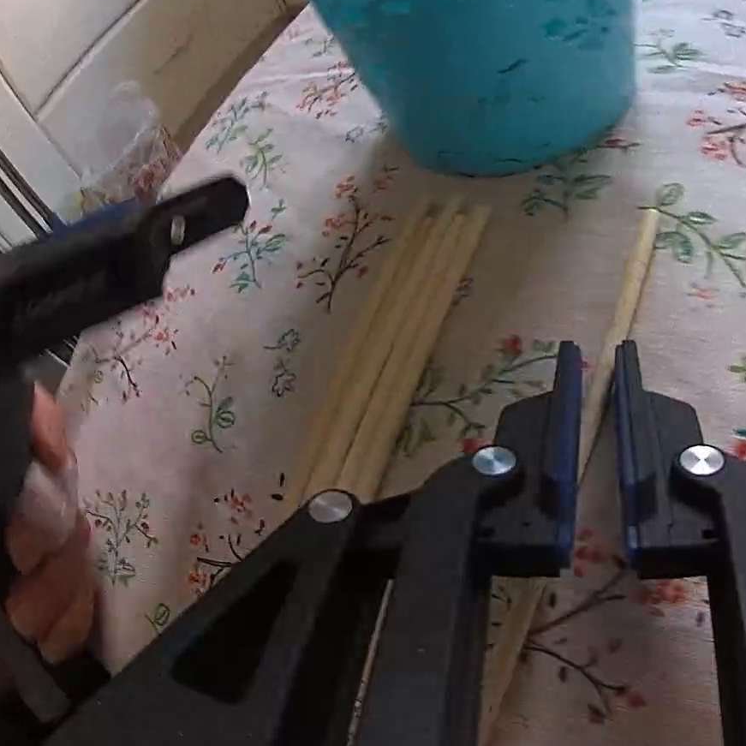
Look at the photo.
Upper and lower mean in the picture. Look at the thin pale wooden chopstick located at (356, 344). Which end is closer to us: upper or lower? Lower
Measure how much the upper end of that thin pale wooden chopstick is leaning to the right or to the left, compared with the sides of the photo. Right by 25 degrees
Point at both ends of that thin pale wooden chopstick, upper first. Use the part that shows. (428, 200) and (296, 491)
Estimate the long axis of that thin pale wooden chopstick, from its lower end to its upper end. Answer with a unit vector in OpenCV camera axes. (0.41, -0.89, 0.19)
